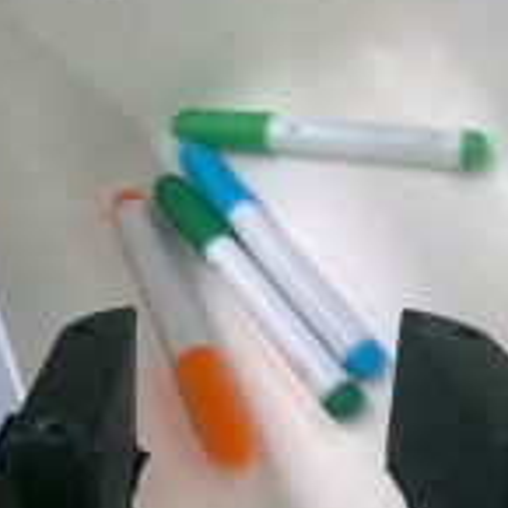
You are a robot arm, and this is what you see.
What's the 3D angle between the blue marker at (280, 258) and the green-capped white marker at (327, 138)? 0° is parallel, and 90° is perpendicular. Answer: 42 deg
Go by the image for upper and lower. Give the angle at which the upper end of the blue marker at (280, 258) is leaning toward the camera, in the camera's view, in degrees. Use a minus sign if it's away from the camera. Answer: -30
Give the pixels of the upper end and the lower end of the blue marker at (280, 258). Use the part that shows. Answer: (184, 144) and (377, 373)
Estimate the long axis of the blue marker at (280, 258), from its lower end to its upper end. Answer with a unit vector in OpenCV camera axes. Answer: [-0.55, -0.67, 0.50]
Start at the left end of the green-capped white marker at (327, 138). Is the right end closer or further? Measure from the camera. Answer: closer
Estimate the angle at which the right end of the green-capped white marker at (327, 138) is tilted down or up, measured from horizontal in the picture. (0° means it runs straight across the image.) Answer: down by 5 deg
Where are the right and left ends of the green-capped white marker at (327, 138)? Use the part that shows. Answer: (489, 152) and (173, 125)
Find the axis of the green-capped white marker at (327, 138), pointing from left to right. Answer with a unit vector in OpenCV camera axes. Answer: [0.96, 0.13, -0.26]
